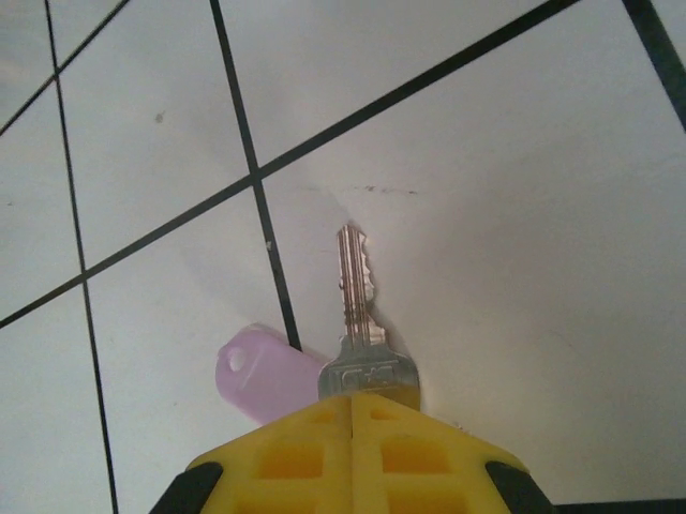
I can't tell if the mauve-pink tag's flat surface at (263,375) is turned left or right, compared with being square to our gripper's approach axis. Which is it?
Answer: left
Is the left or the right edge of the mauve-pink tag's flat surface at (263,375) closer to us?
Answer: the right edge
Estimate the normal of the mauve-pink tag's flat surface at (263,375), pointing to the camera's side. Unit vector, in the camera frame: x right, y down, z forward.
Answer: x=-0.51, y=-0.10, z=-0.85
